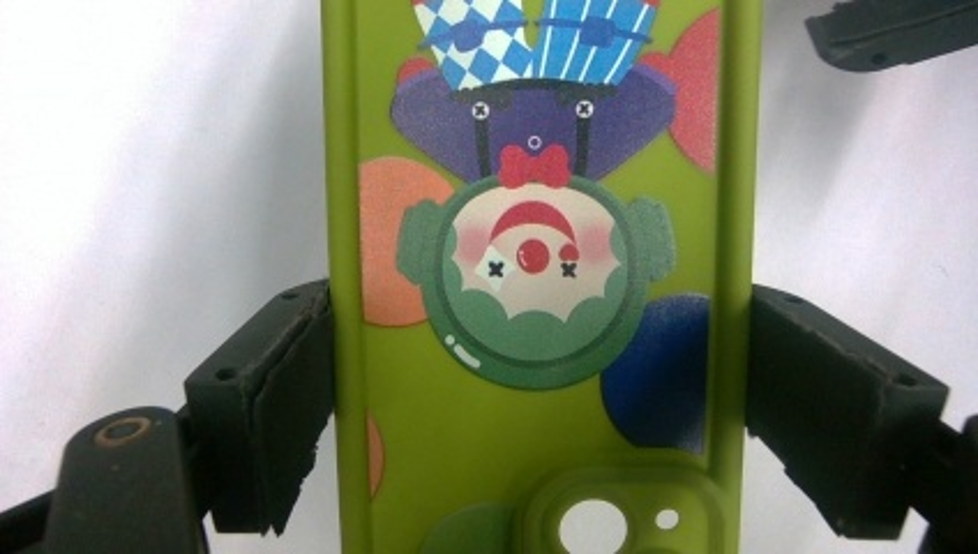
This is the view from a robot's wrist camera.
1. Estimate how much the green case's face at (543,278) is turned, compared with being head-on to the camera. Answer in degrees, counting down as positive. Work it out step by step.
Normal (right, down, forward): x=-0.02, y=0.07, z=-1.00
Result: 4
